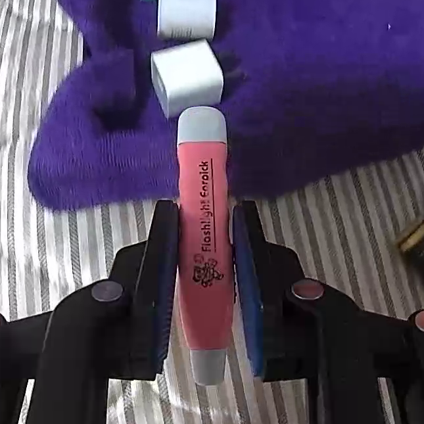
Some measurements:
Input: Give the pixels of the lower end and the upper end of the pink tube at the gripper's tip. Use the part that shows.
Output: (208, 385) and (199, 106)
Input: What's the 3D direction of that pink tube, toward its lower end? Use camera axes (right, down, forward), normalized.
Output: [0.04, 0.99, -0.16]
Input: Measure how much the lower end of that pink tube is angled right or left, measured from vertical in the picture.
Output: right by 2°
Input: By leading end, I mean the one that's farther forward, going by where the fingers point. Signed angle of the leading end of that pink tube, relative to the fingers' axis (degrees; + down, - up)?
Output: -51
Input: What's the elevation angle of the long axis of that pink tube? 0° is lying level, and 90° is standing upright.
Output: 8°
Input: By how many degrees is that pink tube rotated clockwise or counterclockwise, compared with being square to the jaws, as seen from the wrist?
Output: counterclockwise by 3°
